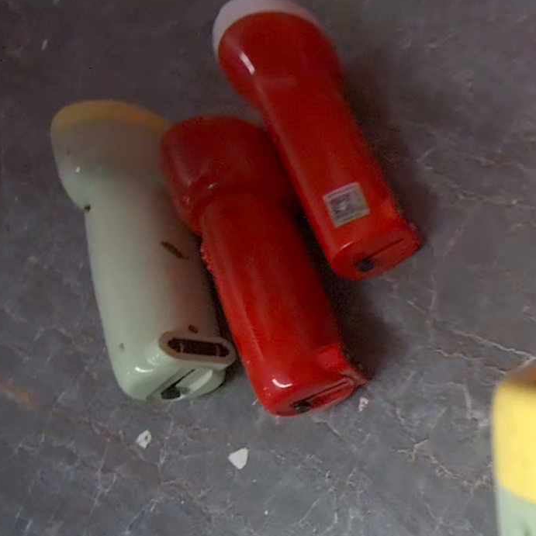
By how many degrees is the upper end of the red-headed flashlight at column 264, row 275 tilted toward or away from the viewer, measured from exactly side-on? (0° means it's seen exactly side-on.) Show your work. Ends: upper column 205, row 117; lower column 314, row 409
Axis, lower to upper (right, down, forward): [-0.22, -0.80, 0.55]
Result: 34° away from the viewer.
